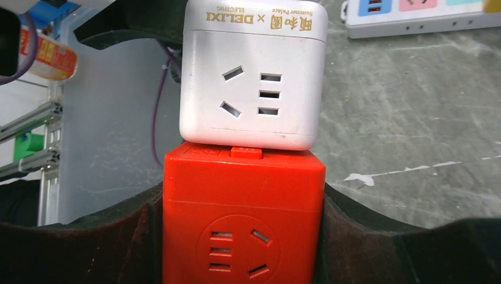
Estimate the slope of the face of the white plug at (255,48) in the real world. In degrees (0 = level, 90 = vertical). 30°.
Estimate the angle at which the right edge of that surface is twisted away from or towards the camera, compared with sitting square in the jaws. 1° towards.
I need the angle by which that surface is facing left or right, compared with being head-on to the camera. 1° left.
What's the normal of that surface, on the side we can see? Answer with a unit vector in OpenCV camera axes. [-0.04, 0.10, -0.99]
